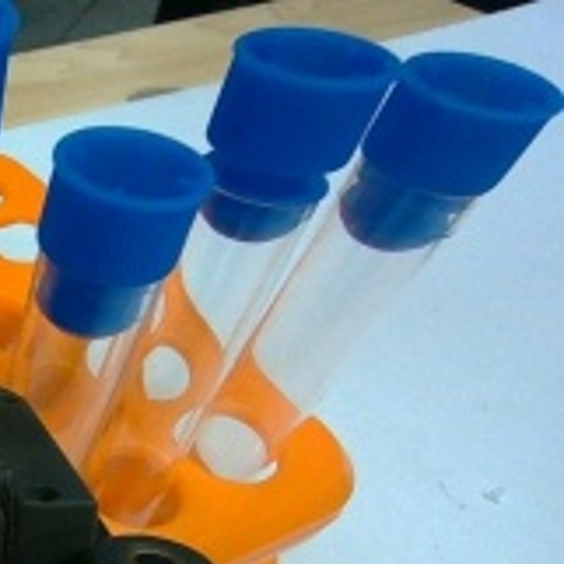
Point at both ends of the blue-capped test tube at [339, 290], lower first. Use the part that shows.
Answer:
[215, 471] and [498, 61]
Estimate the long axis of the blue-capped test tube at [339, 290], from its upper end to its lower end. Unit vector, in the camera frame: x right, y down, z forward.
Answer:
[-0.35, 0.72, 0.59]
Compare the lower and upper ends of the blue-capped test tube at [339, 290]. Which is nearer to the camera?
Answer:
upper
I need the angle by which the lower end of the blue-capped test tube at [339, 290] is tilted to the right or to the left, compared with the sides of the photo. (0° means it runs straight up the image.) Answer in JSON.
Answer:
{"direction": "left", "degrees": 35}
